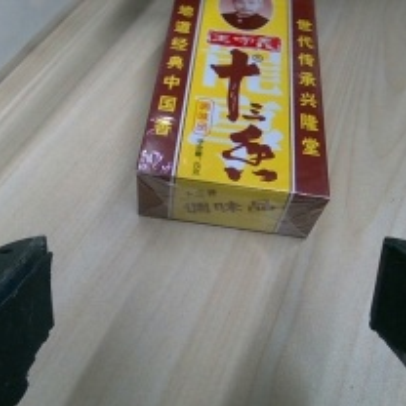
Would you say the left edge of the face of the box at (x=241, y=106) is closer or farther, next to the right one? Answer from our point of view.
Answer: closer
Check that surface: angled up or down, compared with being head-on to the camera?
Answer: up
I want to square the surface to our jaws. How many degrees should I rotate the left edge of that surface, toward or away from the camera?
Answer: turn it 3 degrees away from the camera
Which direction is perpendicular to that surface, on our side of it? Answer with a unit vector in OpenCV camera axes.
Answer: (0.10, -0.55, -0.83)
